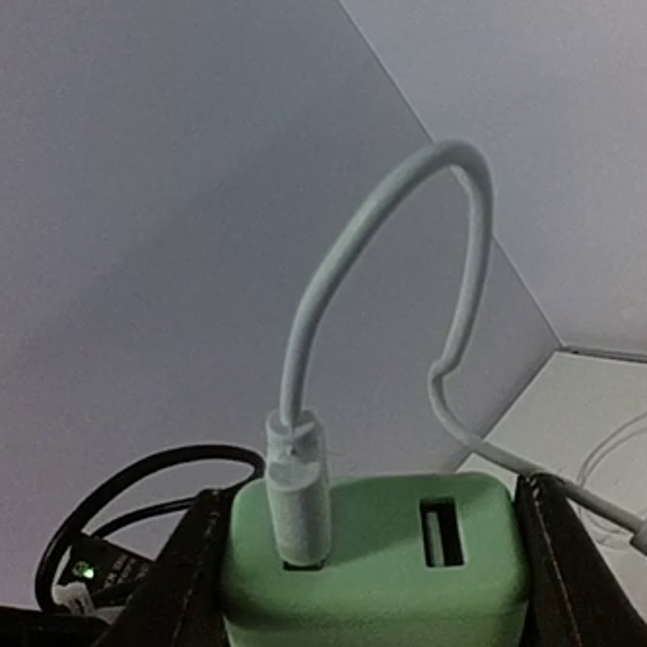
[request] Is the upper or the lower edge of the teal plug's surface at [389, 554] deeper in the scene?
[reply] upper
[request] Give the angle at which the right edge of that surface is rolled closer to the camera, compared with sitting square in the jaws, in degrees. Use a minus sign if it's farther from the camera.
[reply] 0
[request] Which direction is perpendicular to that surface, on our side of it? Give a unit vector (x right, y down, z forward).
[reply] [-0.06, -0.68, -0.73]
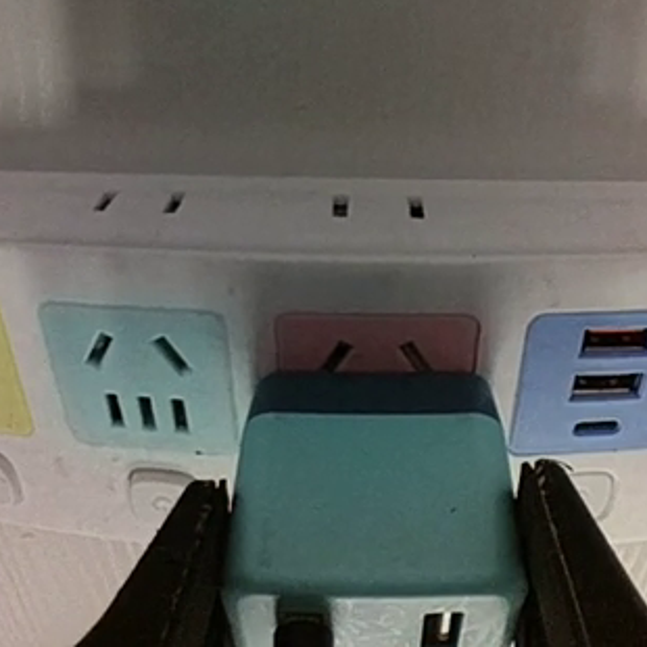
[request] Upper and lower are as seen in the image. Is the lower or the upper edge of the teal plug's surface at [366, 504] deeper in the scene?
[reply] upper
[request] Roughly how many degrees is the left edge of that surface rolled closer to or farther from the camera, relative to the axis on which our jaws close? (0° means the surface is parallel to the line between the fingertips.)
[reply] closer by 2 degrees
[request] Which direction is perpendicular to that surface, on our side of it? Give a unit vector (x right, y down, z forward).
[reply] [-0.02, -0.74, -0.67]
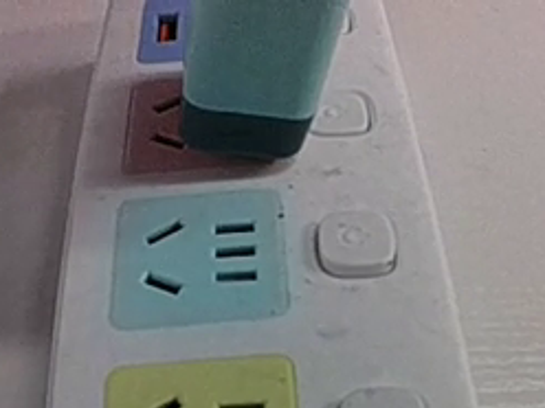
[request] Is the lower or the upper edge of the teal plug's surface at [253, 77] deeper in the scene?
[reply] lower
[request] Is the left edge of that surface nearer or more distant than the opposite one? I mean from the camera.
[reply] more distant
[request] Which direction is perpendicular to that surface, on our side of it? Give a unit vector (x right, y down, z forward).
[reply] [-0.20, 0.54, -0.82]
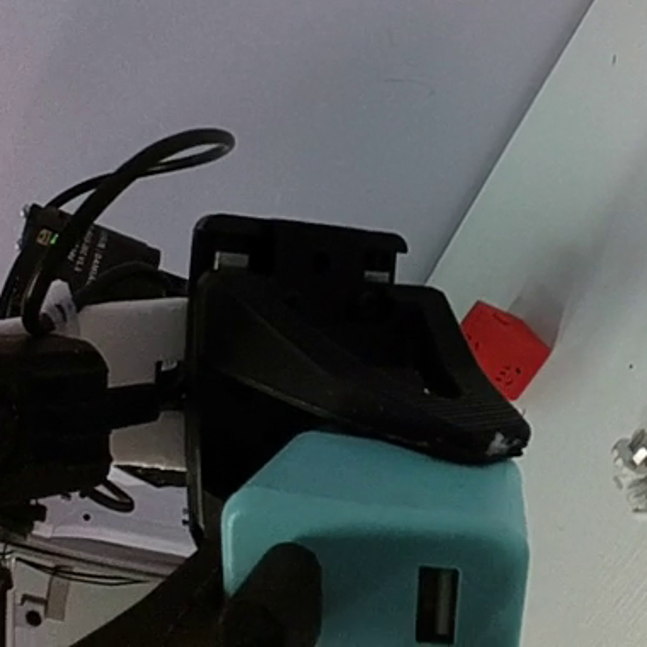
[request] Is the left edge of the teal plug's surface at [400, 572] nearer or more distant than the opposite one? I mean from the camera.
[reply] more distant
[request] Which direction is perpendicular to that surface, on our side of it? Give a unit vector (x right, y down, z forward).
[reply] [-0.28, 0.04, -0.96]
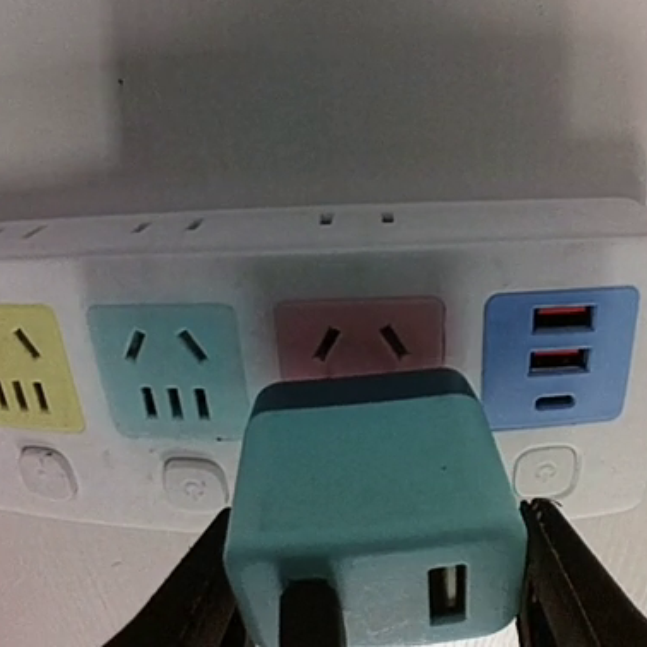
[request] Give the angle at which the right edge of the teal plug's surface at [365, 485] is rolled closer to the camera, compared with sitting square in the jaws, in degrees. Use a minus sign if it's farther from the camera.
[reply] 1
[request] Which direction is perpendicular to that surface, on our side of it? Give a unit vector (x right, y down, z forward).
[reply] [-0.08, -0.87, -0.48]
